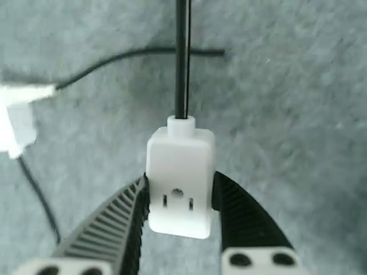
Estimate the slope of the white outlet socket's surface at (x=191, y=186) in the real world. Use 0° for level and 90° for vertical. 6°
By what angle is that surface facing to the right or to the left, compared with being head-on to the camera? 10° to the left
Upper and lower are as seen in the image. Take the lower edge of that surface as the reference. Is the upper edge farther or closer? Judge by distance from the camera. closer
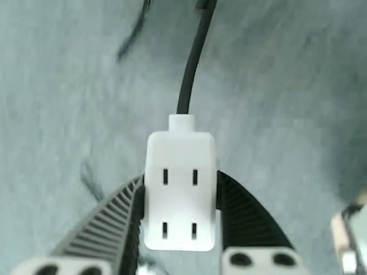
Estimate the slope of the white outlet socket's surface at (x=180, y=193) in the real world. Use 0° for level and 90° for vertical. 20°
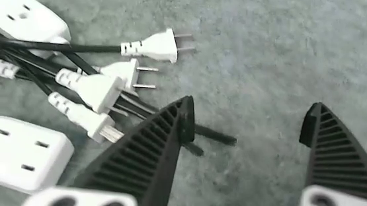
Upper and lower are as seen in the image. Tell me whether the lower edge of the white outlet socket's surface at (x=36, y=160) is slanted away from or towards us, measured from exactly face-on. towards us
